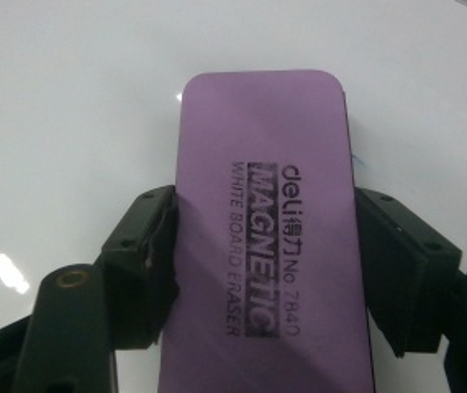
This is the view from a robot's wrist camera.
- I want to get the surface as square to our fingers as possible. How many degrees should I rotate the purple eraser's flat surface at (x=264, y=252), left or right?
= turn it 6° right
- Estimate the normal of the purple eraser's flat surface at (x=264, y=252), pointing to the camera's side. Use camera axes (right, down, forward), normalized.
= (-0.07, -0.26, -0.96)
